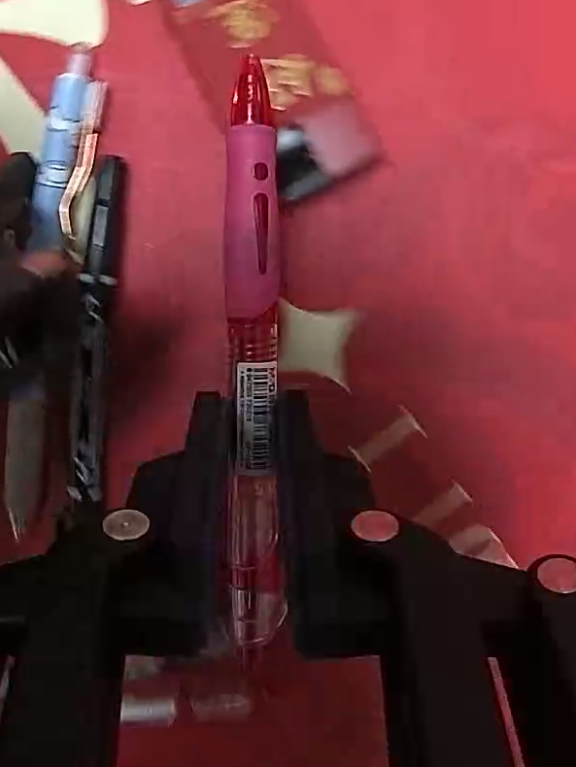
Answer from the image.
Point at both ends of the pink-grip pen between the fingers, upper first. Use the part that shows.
column 247, row 54 and column 258, row 659

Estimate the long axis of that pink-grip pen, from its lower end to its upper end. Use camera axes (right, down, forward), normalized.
[-0.02, -0.99, -0.11]

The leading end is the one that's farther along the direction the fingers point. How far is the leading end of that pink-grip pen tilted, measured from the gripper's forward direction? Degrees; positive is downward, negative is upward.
-69

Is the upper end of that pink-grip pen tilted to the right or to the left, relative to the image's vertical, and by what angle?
1° left

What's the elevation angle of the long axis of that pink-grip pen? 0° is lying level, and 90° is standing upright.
2°

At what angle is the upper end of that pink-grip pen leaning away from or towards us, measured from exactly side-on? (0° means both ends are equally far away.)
5° towards

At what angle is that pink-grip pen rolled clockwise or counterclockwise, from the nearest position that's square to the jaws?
1° CCW

